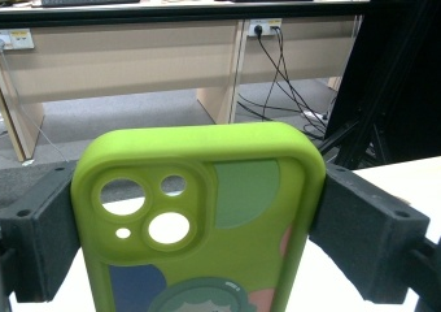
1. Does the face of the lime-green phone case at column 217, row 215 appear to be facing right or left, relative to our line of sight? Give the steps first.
Normal (right, down, forward): [0.24, 0.39, -0.89]
Result: Right
